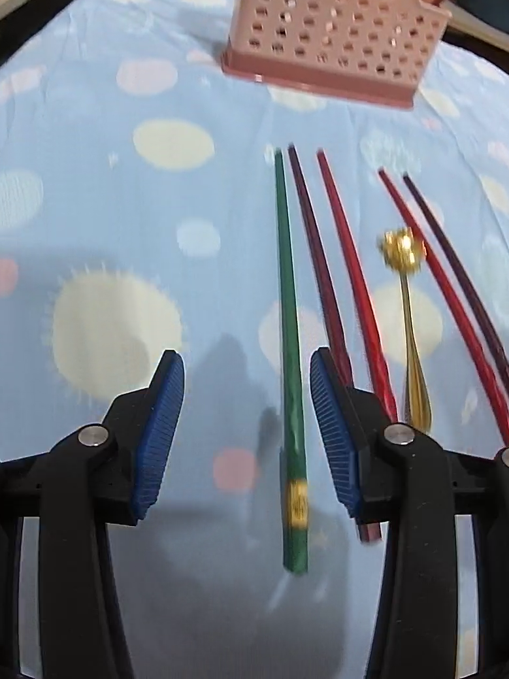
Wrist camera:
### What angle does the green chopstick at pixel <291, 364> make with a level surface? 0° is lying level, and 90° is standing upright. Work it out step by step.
Ends: lower <295, 574>; upper <278, 150>
Axis, upper to lower (right, down, forward): x=0.00, y=0.91, z=-0.42
Up: x=0.18, y=-0.40, z=-0.90
Result: 1 degree

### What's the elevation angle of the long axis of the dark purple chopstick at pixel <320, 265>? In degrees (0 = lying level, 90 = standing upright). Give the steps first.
Ends: lower <346, 387>; upper <290, 145>
Axis, upper to lower (right, down, forward): x=0.10, y=0.91, z=-0.40
Up: x=0.18, y=-0.40, z=-0.90
Result: 0 degrees

